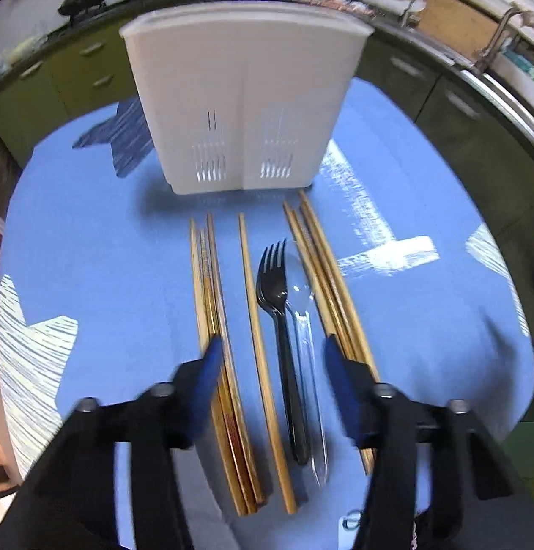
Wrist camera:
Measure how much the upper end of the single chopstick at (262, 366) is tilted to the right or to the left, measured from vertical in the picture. left by 10 degrees
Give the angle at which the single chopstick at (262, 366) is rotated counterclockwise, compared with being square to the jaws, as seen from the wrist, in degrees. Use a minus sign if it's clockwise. 12
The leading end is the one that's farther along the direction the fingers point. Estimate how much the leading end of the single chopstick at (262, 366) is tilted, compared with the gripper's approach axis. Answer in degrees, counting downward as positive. -54
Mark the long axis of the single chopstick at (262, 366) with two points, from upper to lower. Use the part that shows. (239, 213) and (290, 514)
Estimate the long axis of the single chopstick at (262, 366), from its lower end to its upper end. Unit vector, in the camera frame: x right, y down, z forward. (-0.16, -0.92, 0.36)
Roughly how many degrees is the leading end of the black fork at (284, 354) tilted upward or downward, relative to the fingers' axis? up by 55 degrees
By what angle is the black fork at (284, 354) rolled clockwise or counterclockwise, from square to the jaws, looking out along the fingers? CCW by 12 degrees
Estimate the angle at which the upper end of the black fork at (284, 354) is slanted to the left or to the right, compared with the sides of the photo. left by 10 degrees
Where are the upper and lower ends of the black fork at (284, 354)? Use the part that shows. (264, 243) and (303, 464)
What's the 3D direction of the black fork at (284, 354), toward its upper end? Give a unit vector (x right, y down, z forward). (-0.16, -0.93, 0.35)
